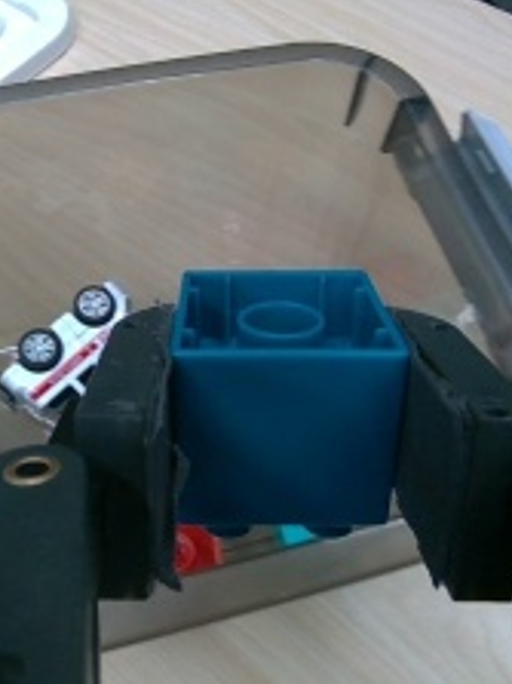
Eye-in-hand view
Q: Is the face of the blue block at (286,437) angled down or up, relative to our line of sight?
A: down
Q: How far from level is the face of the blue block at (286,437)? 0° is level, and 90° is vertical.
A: 49°
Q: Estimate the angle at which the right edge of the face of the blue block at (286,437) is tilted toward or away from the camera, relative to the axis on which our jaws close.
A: toward by 4°
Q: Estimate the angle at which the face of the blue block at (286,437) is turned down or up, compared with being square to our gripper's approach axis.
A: down by 1°
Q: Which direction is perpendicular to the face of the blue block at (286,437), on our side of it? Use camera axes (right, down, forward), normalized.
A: [-0.02, 0.35, -0.94]
